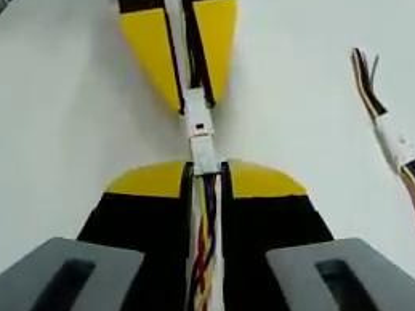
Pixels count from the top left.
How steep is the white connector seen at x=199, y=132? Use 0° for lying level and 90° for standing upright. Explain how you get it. Ends: upper x=191, y=89; lower x=208, y=174
Axis, lower to upper (right, down, forward): x=-0.17, y=-0.87, z=0.46
Up: x=-0.03, y=-0.60, z=-0.80
Result: 10°.
